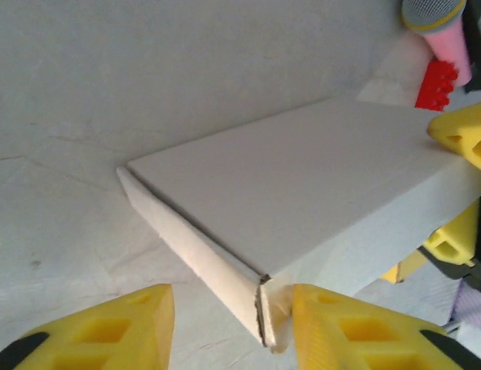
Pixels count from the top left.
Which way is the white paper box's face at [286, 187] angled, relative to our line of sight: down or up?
up
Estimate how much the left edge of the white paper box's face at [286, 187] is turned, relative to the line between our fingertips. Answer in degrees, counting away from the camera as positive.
5
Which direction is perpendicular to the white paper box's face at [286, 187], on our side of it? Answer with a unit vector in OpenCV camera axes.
x=-0.08, y=-0.88, z=-0.48
